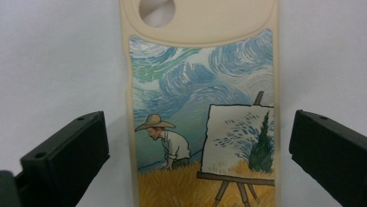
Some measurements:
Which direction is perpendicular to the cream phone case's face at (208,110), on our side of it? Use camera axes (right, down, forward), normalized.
[0.01, -0.02, -1.00]
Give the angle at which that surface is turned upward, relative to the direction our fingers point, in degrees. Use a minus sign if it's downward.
19
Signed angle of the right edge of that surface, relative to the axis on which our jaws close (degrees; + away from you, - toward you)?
1
